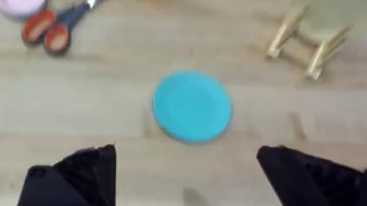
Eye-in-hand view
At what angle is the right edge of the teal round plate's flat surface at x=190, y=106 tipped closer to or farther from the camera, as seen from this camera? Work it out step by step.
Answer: Normal (right, down, forward): x=0.22, y=-0.43, z=-0.88
Result: 15 degrees farther
